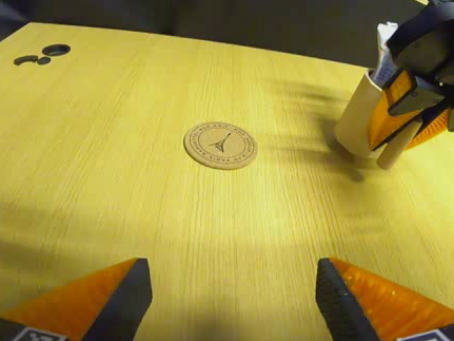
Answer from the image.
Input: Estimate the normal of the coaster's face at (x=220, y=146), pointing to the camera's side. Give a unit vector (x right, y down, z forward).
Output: (0.14, -0.68, -0.72)
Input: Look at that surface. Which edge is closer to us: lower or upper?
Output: the lower edge
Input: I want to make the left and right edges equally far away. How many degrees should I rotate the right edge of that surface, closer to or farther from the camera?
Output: turn it 11° closer to the camera
